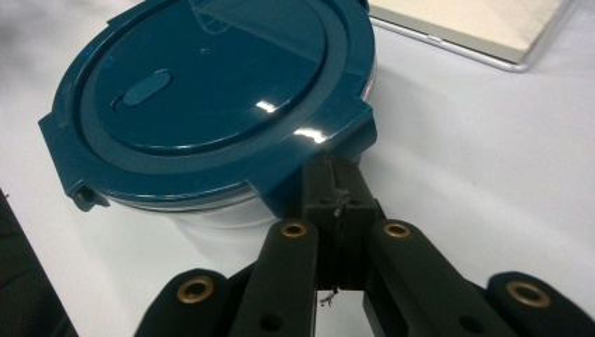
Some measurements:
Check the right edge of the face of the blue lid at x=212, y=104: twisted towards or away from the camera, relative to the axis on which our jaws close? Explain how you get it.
Normal (right, down, forward): (-0.17, -0.50, -0.85)
Line between the fingertips: (1.00, 0.01, 0.01)
Result: towards
